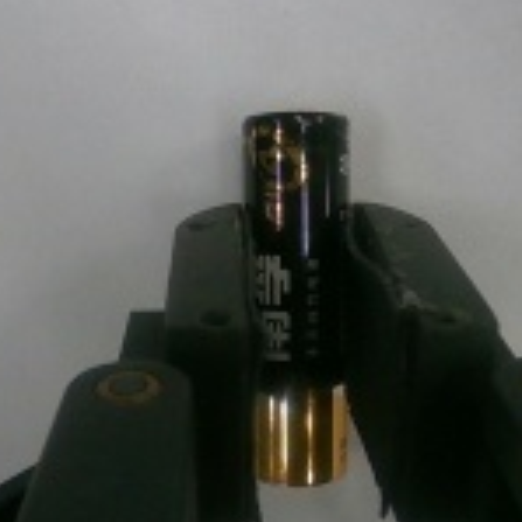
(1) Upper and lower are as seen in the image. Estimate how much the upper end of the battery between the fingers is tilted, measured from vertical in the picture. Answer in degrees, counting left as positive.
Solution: 1
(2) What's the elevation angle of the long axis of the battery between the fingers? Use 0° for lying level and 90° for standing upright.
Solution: 0 degrees
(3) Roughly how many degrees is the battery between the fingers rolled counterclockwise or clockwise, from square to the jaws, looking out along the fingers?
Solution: 2 degrees counterclockwise
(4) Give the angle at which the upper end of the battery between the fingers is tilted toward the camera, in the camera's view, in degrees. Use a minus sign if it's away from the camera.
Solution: 7
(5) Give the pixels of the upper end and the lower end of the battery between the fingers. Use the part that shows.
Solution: (294, 112) and (302, 485)
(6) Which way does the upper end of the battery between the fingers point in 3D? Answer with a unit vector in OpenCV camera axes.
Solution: [-0.03, -1.00, -0.07]
